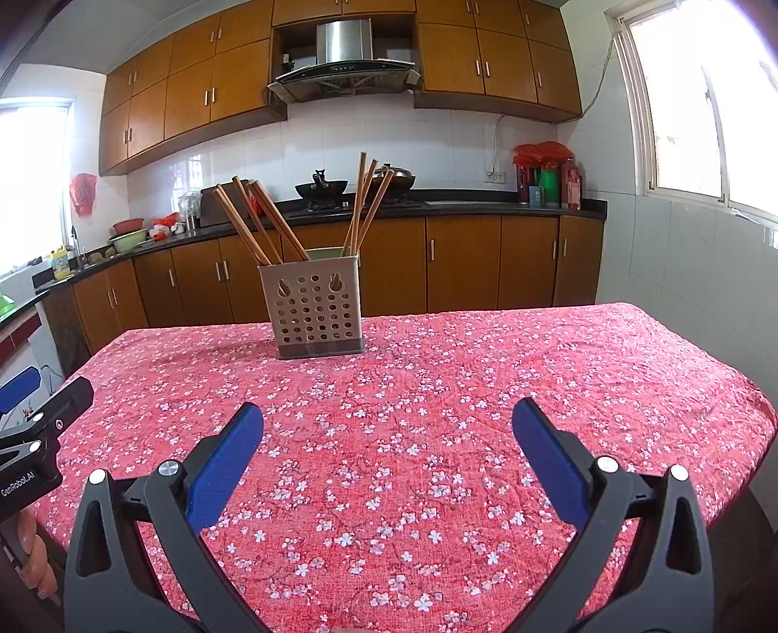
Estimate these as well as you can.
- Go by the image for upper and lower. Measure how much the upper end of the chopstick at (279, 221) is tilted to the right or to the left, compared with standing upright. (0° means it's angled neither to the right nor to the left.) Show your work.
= Ends: upper (251, 181); lower (307, 261)
Axis, lower to upper (right, down, forward): (-0.37, -0.61, -0.70)
Up: (-0.04, -0.92, -0.40)
Result: left by 28 deg
